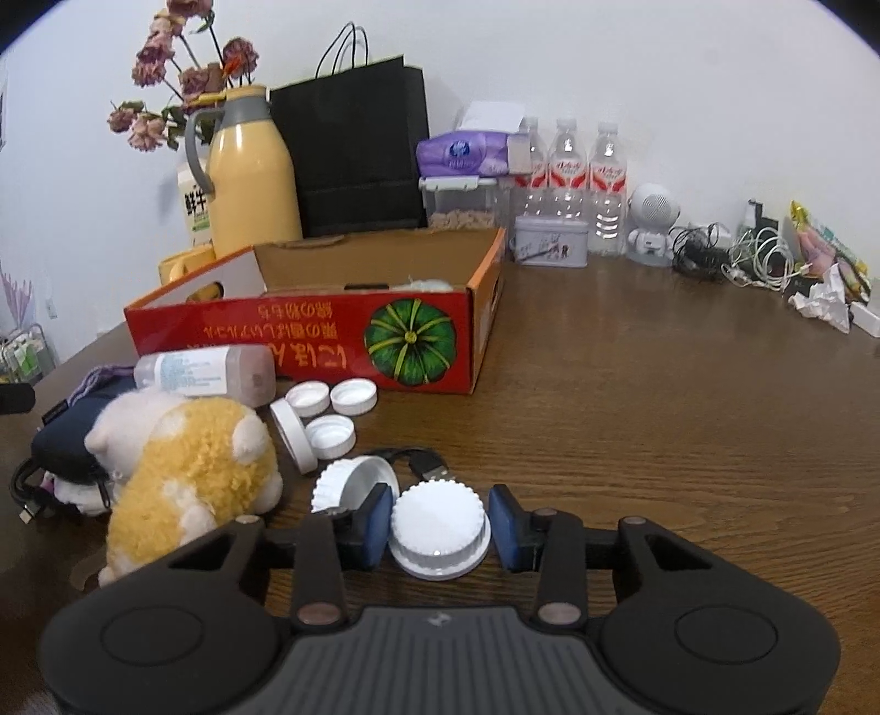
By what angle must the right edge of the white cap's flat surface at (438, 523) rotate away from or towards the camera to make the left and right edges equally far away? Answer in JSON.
{"turn": "away", "degrees": 4}
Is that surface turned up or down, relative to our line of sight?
up
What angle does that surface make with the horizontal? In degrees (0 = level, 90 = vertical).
12 degrees
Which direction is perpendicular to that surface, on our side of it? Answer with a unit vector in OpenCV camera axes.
x=-0.07, y=-0.78, z=-0.62
